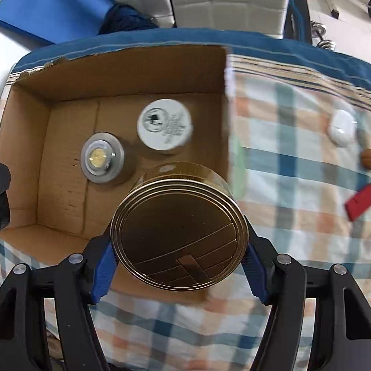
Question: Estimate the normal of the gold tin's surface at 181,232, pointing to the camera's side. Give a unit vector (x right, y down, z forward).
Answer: (-0.03, 0.18, -0.98)

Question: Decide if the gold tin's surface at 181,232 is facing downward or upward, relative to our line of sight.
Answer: Down.

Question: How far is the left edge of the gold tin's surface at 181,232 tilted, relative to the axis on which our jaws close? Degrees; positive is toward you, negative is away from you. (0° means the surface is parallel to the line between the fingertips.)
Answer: -4

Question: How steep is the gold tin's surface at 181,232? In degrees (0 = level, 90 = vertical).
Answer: 15 degrees.

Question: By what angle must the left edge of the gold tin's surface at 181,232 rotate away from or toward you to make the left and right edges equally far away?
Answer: Turn it 3 degrees toward me.

